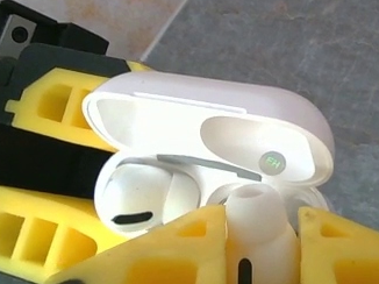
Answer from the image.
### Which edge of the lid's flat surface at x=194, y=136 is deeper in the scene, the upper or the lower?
Lower

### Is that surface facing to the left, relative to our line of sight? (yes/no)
Yes

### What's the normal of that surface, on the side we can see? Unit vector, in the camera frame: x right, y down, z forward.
(-0.40, 0.70, -0.59)

